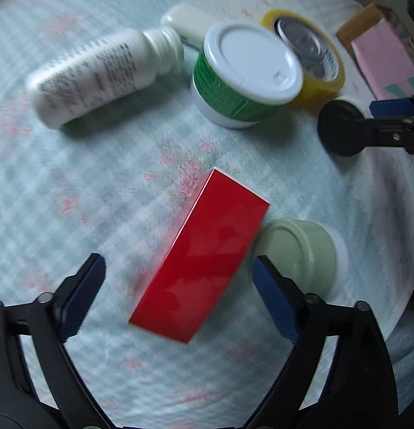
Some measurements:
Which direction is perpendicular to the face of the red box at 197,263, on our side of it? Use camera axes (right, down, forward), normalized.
[0.24, 0.08, -0.97]
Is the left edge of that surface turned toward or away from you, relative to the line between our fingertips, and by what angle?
5° toward
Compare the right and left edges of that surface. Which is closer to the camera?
left
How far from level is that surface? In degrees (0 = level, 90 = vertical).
1°
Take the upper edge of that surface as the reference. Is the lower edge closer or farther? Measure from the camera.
farther
